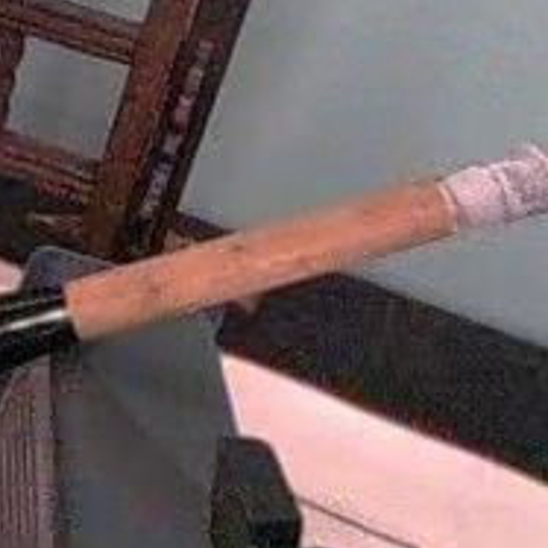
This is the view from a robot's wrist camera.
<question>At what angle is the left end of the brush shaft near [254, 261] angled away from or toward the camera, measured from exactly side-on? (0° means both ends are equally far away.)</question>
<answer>toward by 2°</answer>
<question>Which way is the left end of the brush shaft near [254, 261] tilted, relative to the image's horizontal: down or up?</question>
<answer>down</answer>
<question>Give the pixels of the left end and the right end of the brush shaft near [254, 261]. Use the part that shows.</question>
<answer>[70, 314] and [450, 205]</answer>
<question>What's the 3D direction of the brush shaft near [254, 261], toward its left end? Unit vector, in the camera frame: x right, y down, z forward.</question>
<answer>[-0.95, 0.30, -0.05]</answer>
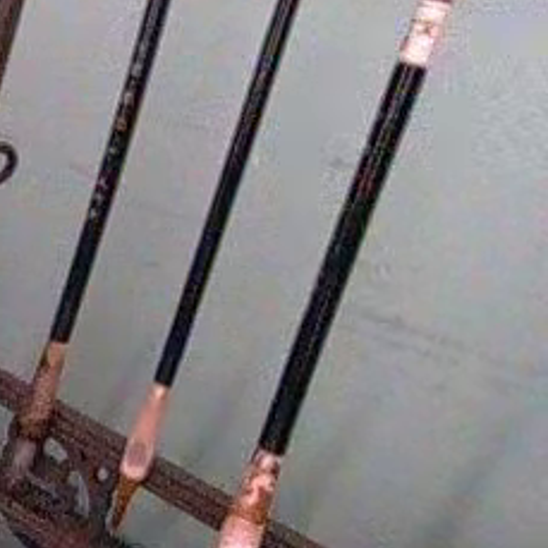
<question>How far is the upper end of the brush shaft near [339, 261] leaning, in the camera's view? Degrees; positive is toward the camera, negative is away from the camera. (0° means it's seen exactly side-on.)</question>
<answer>12</answer>
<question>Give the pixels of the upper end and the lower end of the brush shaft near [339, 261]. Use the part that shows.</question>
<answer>[410, 65] and [269, 451]</answer>
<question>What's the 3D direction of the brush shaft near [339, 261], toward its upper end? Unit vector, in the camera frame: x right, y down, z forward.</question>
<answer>[0.32, -0.92, -0.23]</answer>
